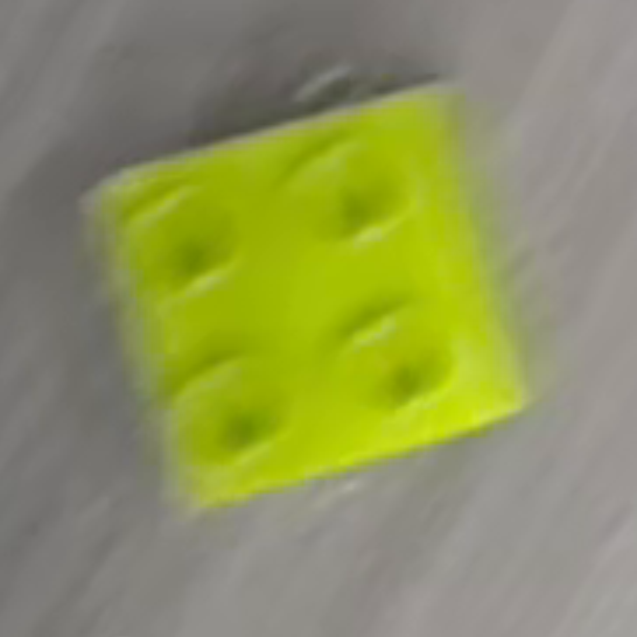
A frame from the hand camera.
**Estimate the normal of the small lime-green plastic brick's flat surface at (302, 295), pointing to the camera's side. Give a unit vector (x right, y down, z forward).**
(-0.26, 0.06, -0.96)

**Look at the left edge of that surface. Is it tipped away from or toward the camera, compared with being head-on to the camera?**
Away.

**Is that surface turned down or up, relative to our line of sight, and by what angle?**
3 degrees down.

